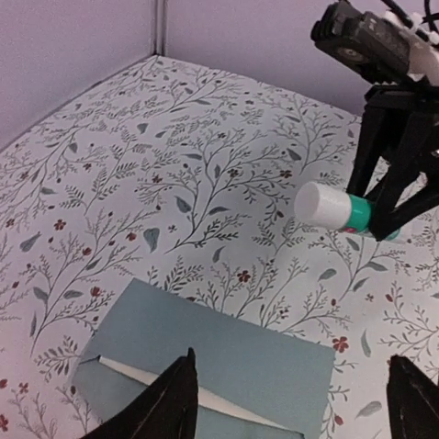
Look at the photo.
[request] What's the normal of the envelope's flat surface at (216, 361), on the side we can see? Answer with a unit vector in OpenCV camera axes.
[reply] (0.03, -0.64, -0.77)
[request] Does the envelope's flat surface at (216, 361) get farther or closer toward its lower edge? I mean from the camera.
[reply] Closer.
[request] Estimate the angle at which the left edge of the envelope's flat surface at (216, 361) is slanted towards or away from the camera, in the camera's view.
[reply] 0 deg.
